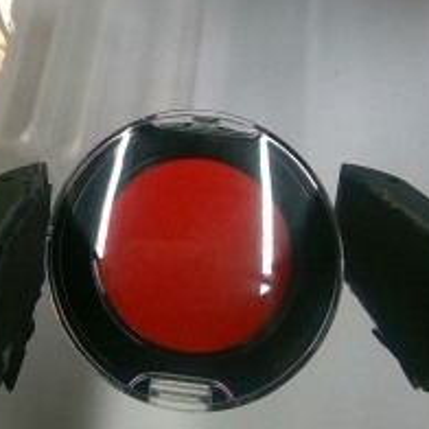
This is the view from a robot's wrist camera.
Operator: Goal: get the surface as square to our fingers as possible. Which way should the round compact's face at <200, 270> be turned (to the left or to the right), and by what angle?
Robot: turn it right by 1°
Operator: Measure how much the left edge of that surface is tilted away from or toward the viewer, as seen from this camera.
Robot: toward by 4°
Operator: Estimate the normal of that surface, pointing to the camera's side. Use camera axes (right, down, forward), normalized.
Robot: (0.11, -0.17, -0.98)
